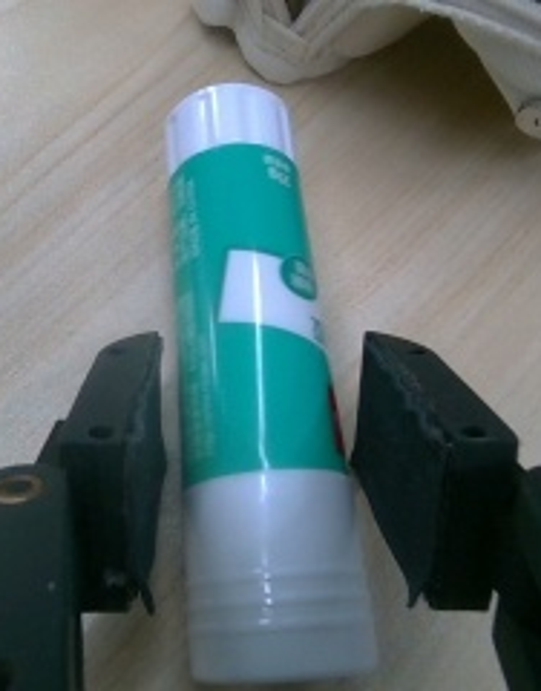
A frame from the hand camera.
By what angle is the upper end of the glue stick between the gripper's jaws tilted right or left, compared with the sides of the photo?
6° left
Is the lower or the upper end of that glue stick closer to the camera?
the lower end
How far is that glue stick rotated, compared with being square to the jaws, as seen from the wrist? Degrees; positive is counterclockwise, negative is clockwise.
5
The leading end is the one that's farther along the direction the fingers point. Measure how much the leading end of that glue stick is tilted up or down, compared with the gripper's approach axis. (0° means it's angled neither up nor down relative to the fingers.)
51° up
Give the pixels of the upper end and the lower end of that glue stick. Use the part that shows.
x=223, y=86 and x=280, y=681
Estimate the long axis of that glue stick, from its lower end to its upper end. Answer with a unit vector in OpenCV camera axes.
[-0.10, -0.93, 0.36]
